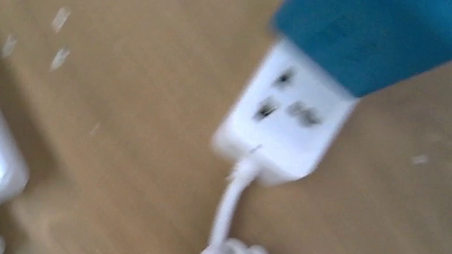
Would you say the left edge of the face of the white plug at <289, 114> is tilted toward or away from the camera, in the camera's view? toward
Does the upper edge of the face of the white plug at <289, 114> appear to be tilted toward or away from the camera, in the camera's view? away
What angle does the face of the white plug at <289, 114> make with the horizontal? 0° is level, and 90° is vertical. 1°
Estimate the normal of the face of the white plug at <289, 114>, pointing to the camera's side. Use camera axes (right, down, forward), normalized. [0.25, -0.23, -0.94]
